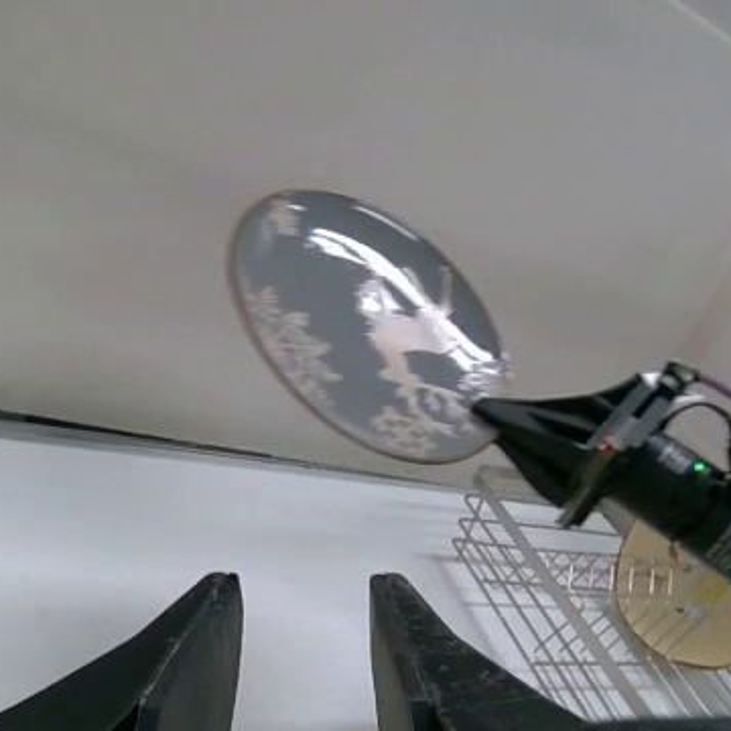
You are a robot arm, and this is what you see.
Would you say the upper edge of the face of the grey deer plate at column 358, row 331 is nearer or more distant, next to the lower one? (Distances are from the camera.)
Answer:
More distant.
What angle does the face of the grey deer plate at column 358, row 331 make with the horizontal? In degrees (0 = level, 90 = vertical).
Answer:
29°.
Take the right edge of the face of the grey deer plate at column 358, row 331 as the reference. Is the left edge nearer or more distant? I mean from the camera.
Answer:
Nearer.
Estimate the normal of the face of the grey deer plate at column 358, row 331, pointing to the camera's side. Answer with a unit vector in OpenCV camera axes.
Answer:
x=0.54, y=-0.49, z=-0.68
